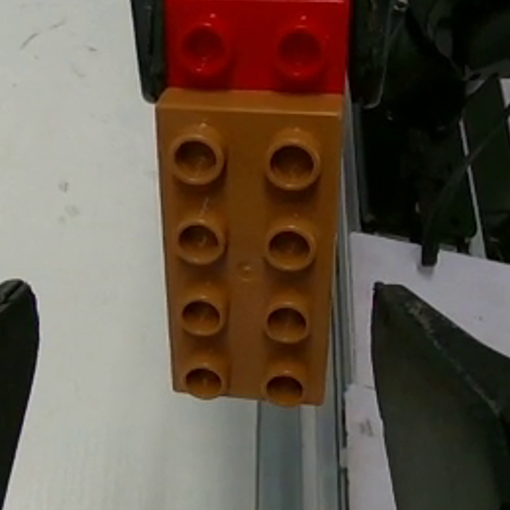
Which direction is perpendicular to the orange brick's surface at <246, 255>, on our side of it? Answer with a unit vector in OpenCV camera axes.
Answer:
x=-0.16, y=0.48, z=-0.86
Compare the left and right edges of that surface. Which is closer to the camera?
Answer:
The right edge
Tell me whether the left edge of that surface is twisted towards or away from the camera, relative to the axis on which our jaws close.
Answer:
Away from the camera
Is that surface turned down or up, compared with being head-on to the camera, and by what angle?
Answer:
Down by 29 degrees
